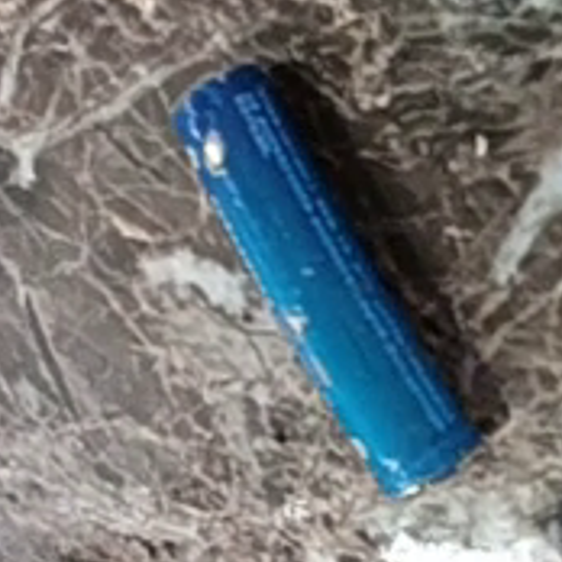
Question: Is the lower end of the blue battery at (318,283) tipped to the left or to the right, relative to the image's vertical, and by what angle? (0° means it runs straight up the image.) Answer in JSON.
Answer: {"direction": "right", "degrees": 31}

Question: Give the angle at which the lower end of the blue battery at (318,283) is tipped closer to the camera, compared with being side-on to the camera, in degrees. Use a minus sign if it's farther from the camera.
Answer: 7

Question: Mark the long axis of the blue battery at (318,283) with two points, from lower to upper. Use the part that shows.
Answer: (443,478) and (206,80)

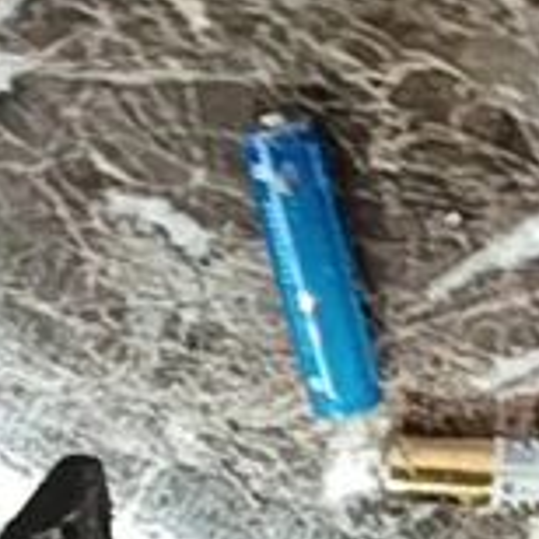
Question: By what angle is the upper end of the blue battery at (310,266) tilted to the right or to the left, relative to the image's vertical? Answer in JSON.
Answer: {"direction": "left", "degrees": 14}

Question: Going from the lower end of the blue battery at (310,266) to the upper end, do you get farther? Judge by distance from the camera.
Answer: No.

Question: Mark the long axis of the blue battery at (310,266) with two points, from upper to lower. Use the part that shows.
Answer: (274,115) and (348,416)

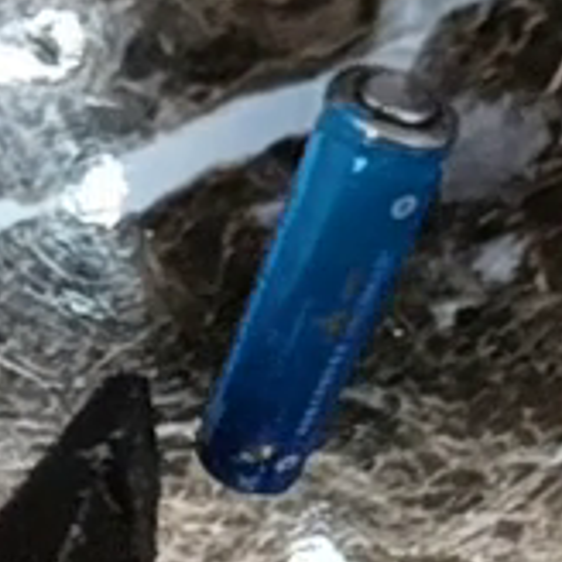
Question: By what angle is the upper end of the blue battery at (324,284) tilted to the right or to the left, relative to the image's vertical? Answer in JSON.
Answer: {"direction": "right", "degrees": 23}

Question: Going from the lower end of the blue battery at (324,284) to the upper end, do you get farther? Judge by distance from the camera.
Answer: No.

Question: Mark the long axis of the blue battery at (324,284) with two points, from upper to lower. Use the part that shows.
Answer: (409,77) and (236,490)

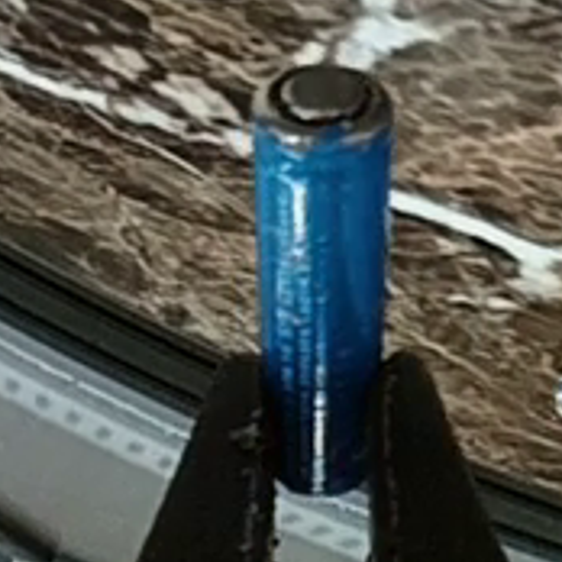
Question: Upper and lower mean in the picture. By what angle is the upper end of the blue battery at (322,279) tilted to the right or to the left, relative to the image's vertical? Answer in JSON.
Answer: {"direction": "none", "degrees": 0}

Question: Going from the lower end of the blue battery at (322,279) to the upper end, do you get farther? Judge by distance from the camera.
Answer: No.

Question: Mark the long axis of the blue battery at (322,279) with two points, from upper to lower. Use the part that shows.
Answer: (322,66) and (322,492)

